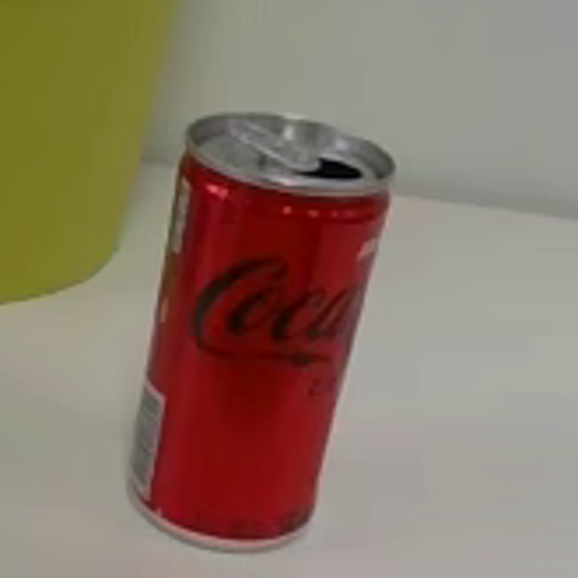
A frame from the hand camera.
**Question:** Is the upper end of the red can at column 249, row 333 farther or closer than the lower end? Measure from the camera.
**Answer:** closer

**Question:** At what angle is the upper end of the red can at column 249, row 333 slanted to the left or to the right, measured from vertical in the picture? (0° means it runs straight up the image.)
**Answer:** 11 deg to the right

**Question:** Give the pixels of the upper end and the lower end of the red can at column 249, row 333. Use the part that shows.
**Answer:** column 292, row 119 and column 207, row 544

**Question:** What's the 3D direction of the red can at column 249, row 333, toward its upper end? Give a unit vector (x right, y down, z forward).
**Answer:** (0.18, -0.89, -0.41)

